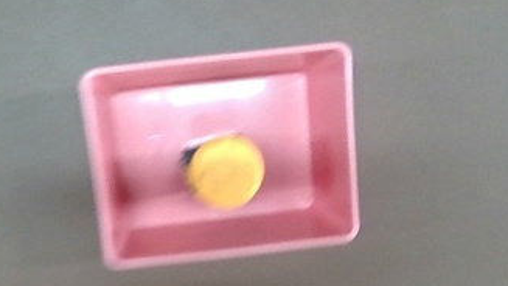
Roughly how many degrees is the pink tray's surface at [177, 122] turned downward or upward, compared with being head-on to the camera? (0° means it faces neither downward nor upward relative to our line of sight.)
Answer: 2 deg downward
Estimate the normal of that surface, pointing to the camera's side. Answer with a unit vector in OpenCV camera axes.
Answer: [0.17, 0.06, -0.98]
